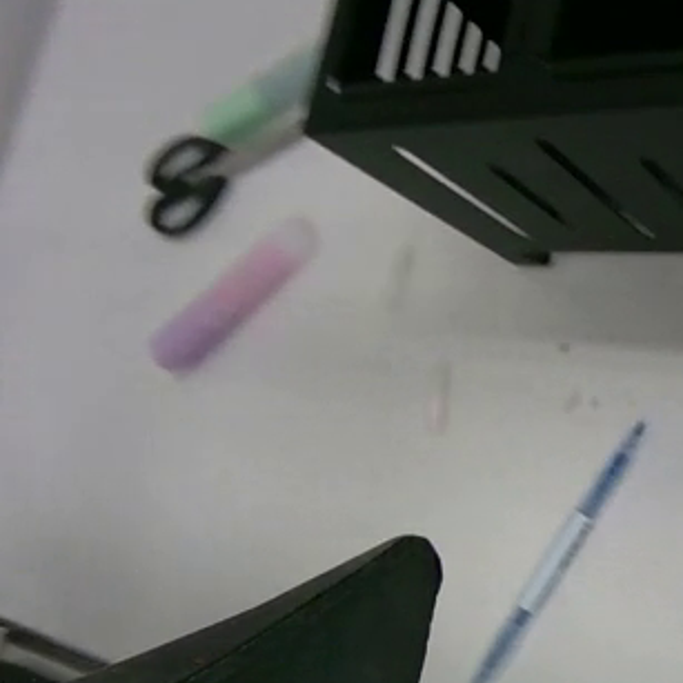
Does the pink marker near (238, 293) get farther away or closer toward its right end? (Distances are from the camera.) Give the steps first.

Ends: right (313, 226); left (159, 364)
Axis, left to right (right, down, forward): (0.68, -0.62, -0.38)
Result: closer

